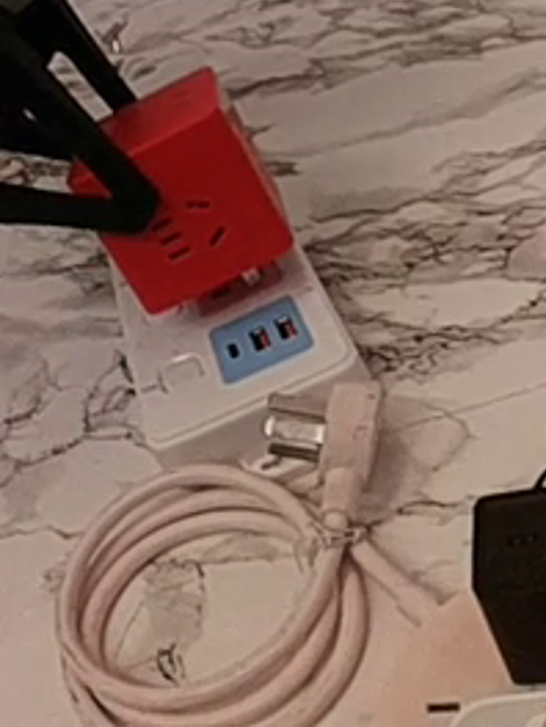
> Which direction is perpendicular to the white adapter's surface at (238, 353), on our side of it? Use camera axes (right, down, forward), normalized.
(-0.43, -0.58, -0.69)
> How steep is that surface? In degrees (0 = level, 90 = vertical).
8 degrees
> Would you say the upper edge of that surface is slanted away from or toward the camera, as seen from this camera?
away from the camera
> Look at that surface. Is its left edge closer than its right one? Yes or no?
no
